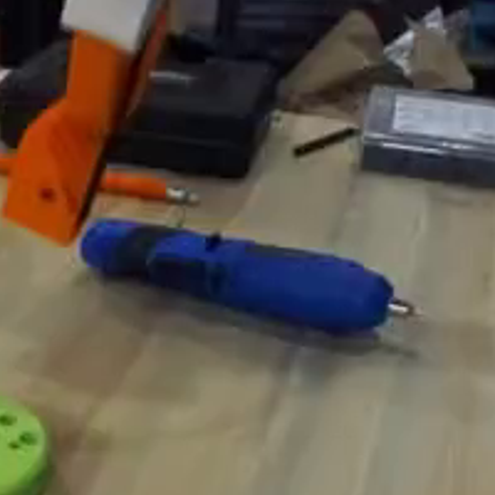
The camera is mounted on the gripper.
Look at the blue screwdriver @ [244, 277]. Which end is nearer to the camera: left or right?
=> Right
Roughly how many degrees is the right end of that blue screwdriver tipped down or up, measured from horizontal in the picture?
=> Down by 14°
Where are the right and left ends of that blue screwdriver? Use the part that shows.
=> [412, 318] and [82, 237]
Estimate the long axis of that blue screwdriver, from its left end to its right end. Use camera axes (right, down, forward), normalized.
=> x=0.94, y=0.23, z=-0.26
